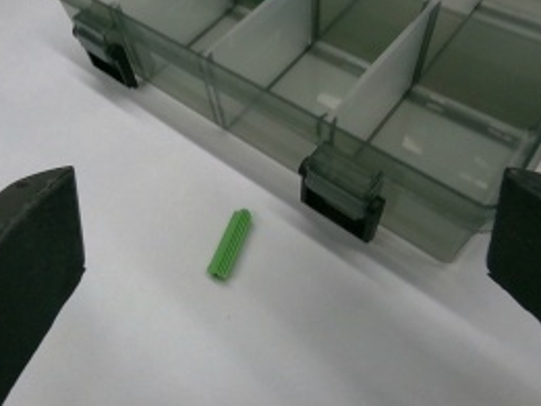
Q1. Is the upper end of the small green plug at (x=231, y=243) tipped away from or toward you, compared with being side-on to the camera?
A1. away

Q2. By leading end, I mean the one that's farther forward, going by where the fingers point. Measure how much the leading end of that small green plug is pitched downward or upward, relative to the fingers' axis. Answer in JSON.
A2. {"direction": "up", "degrees": 43}

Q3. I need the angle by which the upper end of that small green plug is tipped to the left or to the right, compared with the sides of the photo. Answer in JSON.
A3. {"direction": "right", "degrees": 24}

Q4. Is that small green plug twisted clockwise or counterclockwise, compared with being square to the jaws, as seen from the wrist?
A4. CW

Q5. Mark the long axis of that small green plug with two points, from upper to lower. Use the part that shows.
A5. (x=246, y=208) and (x=215, y=279)

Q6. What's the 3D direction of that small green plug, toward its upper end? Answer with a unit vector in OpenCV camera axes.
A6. [0.35, -0.84, 0.41]

